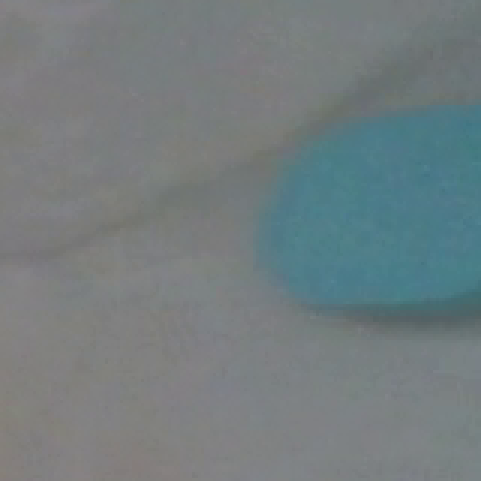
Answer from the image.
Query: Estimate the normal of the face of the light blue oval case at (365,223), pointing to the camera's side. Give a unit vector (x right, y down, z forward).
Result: (-0.48, -0.20, -0.85)
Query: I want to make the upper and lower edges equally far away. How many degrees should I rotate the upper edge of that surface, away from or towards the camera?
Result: turn it 13° towards the camera
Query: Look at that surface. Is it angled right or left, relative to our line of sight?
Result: left
